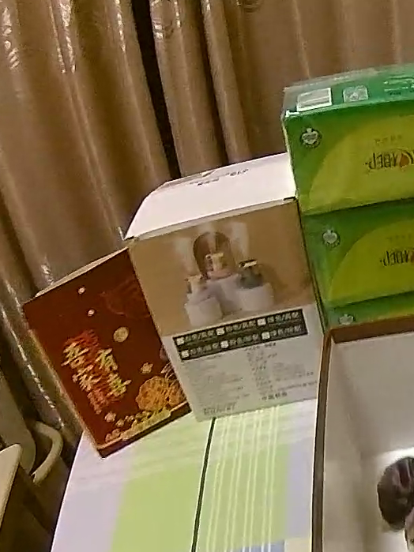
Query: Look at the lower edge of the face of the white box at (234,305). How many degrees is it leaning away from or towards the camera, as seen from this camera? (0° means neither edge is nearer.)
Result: Away by 30°.
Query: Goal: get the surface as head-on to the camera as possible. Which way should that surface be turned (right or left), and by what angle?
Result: Turn it right by 8°.
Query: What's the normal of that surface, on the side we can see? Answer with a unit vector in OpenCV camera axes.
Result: (-0.16, 0.46, -0.87)
